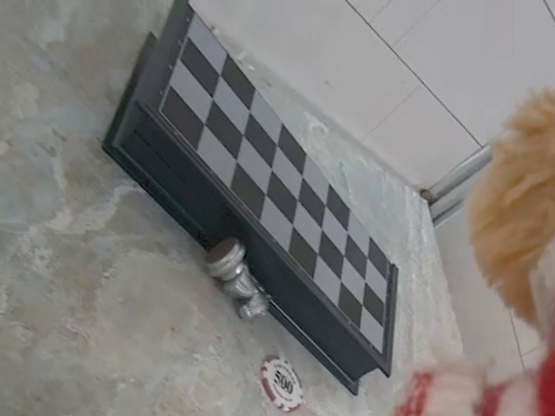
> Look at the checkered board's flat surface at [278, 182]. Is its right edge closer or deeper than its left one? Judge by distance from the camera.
Deeper
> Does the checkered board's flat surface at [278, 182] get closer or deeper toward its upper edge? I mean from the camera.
Deeper
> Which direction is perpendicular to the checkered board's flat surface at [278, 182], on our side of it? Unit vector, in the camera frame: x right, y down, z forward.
(0.70, -0.51, -0.49)
